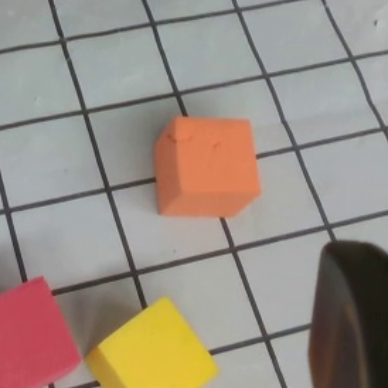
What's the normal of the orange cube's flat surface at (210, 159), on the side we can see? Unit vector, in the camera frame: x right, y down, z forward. x=0.27, y=-0.31, z=-0.91
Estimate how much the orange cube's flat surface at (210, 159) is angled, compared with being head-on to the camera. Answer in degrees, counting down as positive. -21
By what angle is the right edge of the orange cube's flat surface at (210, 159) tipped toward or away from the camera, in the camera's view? 18° away
